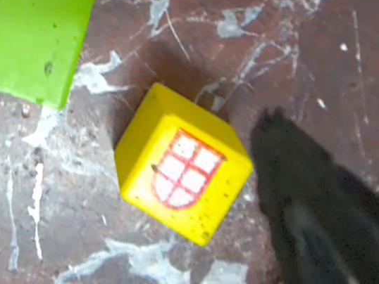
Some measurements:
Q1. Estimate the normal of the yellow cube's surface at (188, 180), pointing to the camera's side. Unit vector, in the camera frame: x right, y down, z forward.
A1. (0.21, 0.51, -0.83)

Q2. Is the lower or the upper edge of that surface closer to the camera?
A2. the upper edge

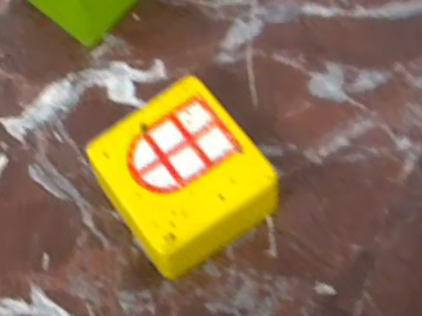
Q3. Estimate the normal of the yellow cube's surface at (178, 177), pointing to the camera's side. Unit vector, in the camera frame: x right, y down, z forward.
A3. (-0.04, -0.37, -0.93)

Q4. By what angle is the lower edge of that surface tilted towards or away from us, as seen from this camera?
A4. towards us by 20 deg

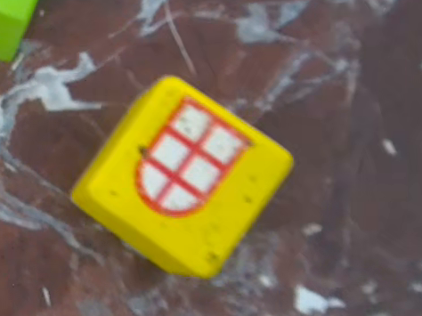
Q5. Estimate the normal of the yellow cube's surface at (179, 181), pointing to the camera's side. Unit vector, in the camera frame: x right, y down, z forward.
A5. (0.36, -0.11, -0.93)

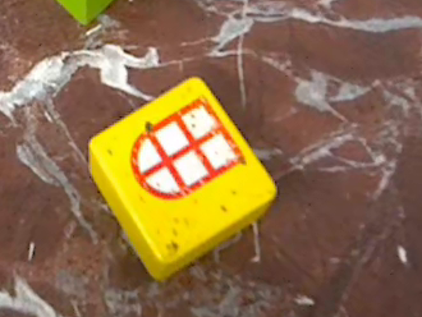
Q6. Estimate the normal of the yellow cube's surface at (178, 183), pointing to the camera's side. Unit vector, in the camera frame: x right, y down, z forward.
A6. (0.11, -0.29, -0.95)

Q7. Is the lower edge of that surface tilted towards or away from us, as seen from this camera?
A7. towards us

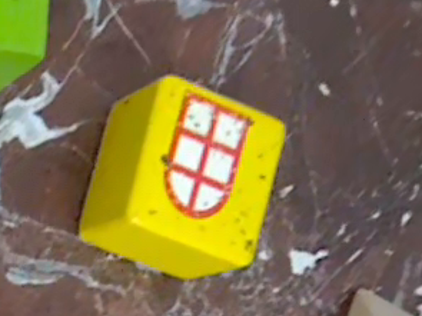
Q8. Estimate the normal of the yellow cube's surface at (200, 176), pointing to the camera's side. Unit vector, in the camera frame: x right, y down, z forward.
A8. (0.58, -0.20, -0.79)

